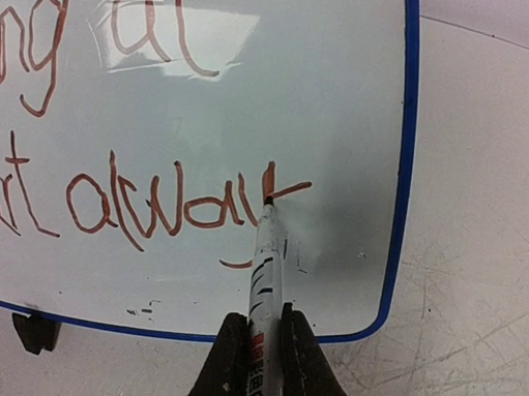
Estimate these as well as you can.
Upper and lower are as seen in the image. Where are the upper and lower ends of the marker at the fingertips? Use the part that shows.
(268, 196) and (263, 395)
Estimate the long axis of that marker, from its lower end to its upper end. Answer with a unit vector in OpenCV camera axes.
x=0.02, y=-0.47, z=0.88
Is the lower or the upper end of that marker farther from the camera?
upper
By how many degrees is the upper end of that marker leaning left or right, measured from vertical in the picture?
right by 1°
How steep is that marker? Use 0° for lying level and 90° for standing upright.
30°
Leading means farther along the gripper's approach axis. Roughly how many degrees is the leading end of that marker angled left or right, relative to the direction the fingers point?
right by 2°
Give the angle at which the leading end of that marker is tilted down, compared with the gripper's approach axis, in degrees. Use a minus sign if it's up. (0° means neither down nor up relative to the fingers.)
6
